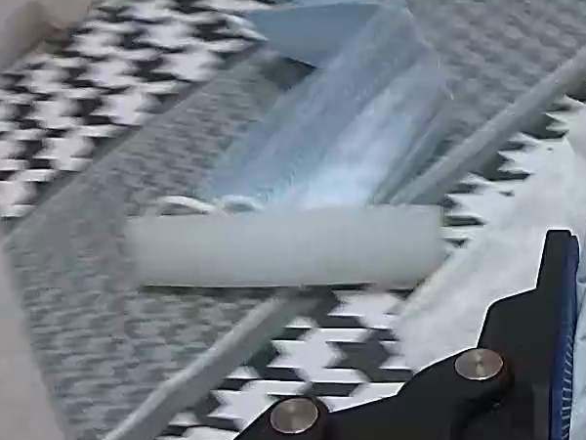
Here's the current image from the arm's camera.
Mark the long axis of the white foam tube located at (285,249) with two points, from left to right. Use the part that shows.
(127,246) and (445,245)
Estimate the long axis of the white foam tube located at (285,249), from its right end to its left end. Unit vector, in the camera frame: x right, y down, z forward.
(-0.94, 0.04, 0.34)
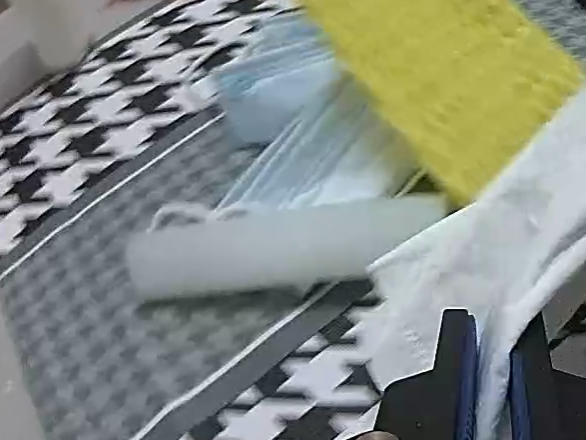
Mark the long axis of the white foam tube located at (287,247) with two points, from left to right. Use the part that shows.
(128,272) and (448,220)
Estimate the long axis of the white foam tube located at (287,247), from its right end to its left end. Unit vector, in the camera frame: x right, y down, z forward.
(-0.93, 0.17, 0.34)
